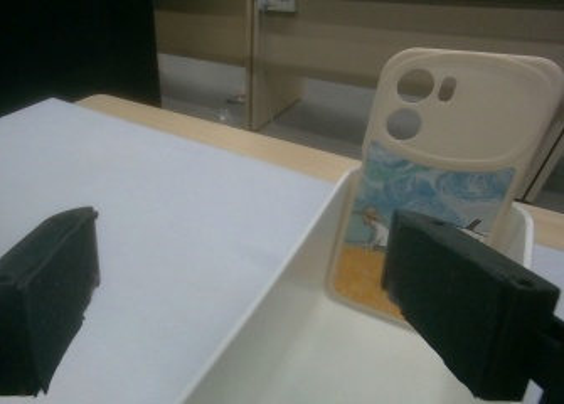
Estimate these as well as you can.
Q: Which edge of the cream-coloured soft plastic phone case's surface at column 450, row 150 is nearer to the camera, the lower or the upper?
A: the upper edge
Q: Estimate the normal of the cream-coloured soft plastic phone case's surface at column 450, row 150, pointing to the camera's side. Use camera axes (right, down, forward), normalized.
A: [-0.37, 0.29, -0.88]
